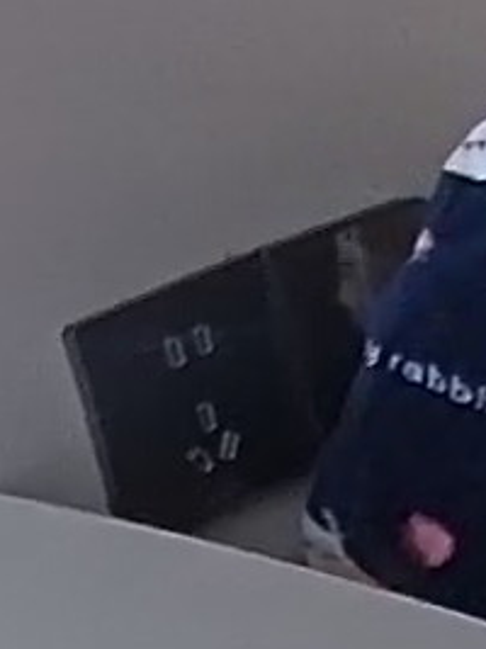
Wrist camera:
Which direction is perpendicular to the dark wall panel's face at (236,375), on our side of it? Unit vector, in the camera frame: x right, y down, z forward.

x=0.67, y=0.06, z=-0.74

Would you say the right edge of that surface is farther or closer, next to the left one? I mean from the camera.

Farther.

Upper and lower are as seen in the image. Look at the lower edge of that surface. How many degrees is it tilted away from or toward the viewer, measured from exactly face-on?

6° away from the viewer.

